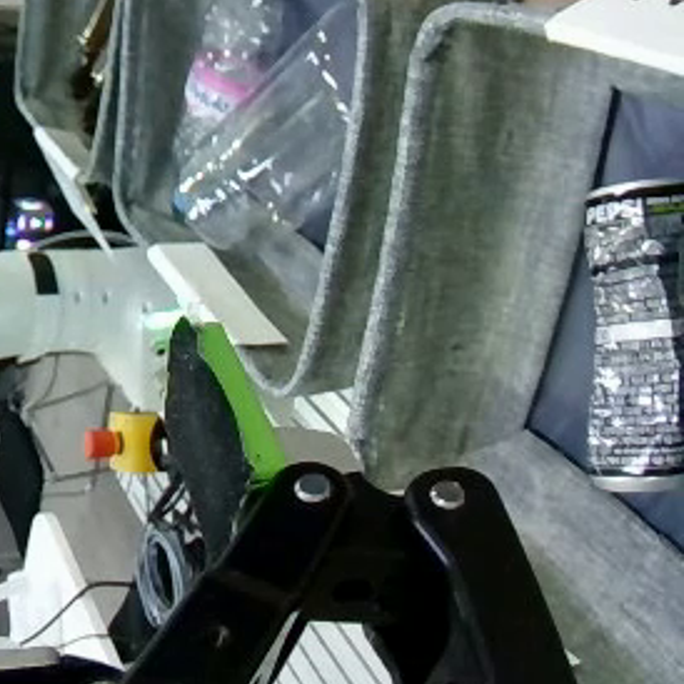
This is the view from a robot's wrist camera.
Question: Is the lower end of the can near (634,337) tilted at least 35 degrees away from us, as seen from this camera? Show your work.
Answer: Ends: lower (618,490); upper (636,182)
Axis, upper to lower (right, down, forward): x=0.03, y=0.96, z=0.27
Result: no

